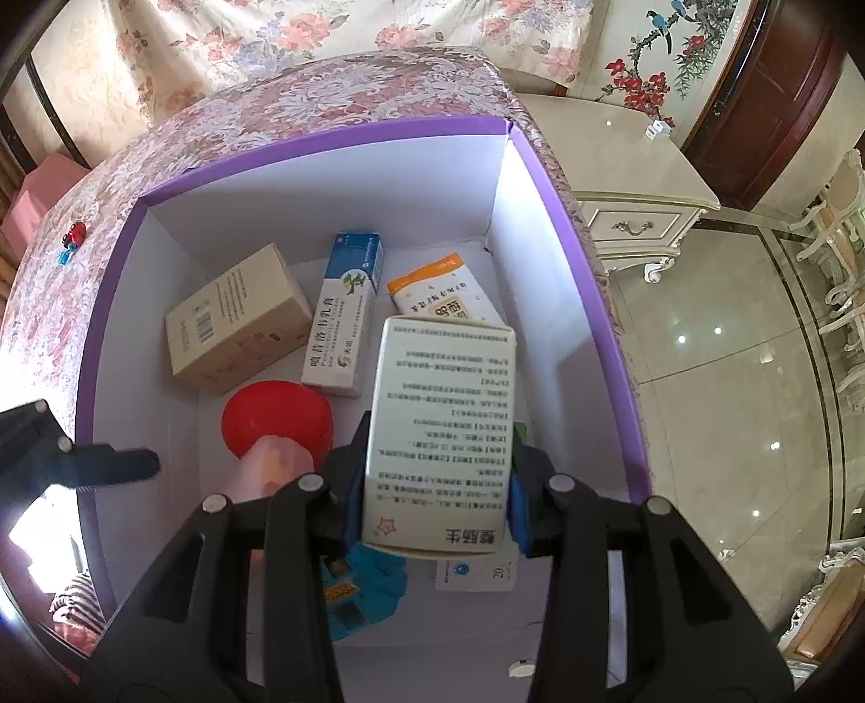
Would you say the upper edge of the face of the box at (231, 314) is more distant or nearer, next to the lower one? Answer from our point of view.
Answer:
more distant
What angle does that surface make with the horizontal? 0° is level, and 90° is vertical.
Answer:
1°
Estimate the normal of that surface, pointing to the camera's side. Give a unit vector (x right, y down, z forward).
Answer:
[-0.03, -0.36, -0.93]
